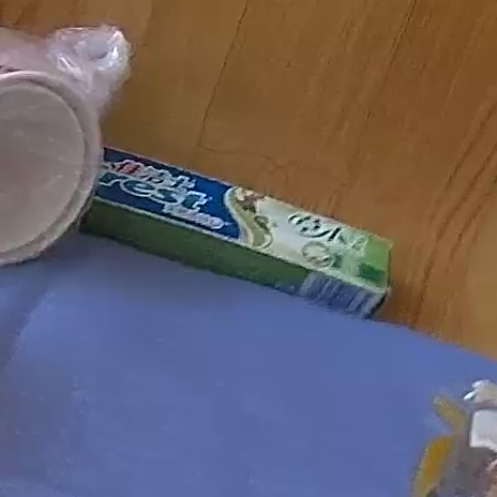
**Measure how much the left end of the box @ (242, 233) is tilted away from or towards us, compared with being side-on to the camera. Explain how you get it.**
Ends: left (93, 184); right (389, 286)
Axis, right to left (right, down, forward): [-0.94, -0.33, -0.12]
Result: towards us by 6 degrees

